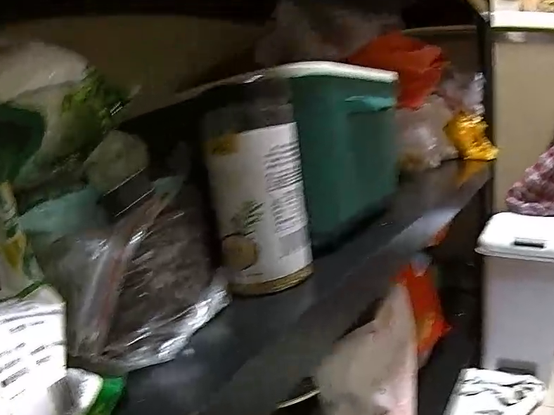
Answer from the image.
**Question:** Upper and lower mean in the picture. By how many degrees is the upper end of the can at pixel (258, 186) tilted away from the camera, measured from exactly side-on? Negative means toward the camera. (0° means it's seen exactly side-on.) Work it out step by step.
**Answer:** Ends: upper (250, 79); lower (272, 293)
Axis, lower to upper (right, down, forward): (-0.13, -0.98, -0.15)
Result: -6

